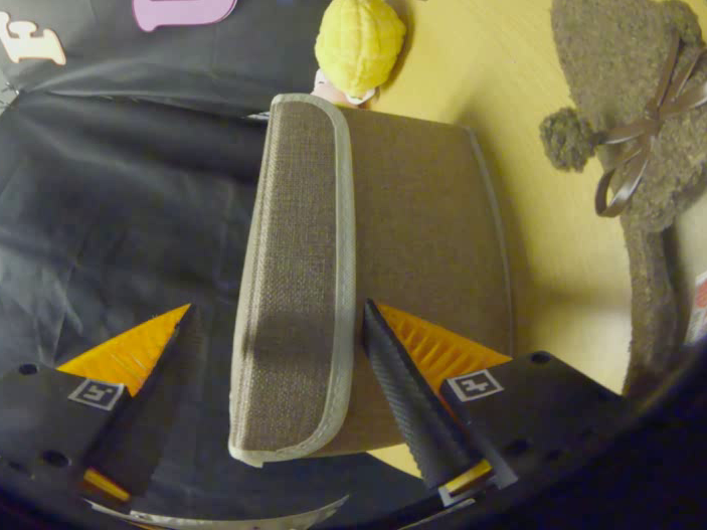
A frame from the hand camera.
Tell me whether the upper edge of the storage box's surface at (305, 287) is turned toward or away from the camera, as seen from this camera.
Away from the camera

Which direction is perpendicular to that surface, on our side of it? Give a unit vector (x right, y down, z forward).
x=0.26, y=-0.22, z=-0.94

